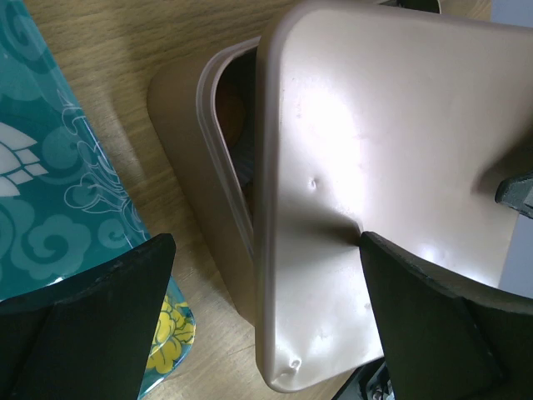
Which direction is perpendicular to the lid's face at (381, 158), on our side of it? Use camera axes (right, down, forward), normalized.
[0.39, 0.31, -0.87]
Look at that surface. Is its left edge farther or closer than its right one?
closer
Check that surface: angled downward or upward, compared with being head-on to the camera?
down
